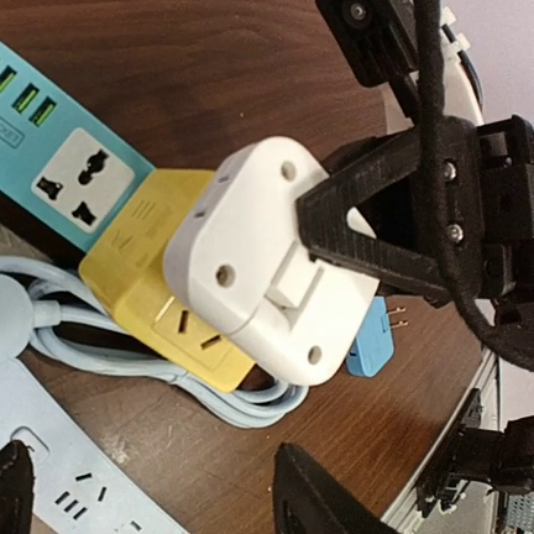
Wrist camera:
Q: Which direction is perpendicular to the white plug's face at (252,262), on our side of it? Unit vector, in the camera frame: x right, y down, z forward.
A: x=0.60, y=0.02, z=-0.80
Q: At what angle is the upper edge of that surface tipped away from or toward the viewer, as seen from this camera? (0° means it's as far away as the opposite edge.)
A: 0°.
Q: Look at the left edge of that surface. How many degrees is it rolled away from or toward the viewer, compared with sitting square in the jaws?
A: 21° toward.
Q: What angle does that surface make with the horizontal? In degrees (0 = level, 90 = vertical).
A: 9°.
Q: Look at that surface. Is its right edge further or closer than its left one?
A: Further.
